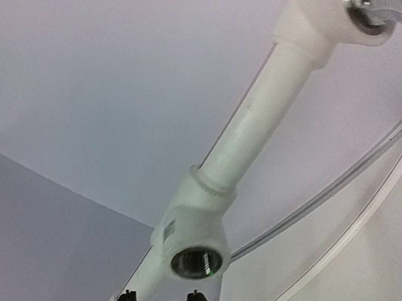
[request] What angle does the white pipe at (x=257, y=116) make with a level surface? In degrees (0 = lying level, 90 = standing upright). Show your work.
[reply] Ends: upper (x=299, y=49); lower (x=213, y=181)
Axis, lower to upper (right, down, forward): (0.49, -0.79, -0.38)
Up: (-0.87, -0.45, -0.20)
Result: 0 degrees
